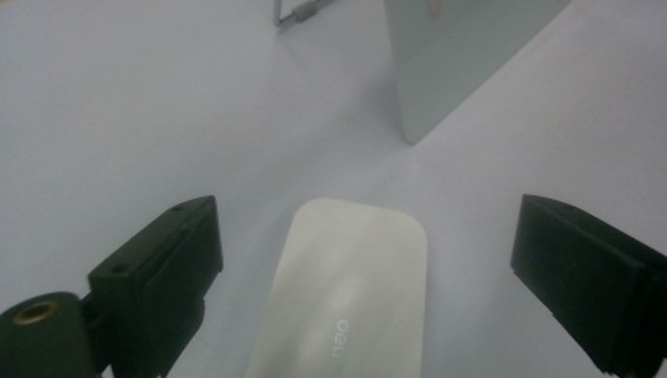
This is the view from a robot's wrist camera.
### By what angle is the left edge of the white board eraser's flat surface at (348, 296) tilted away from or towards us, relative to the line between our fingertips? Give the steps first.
Normal (right, down, forward): [-0.02, -0.48, -0.88]
Line between the fingertips: [1.00, 0.00, 0.00]
Result: away by 1 deg

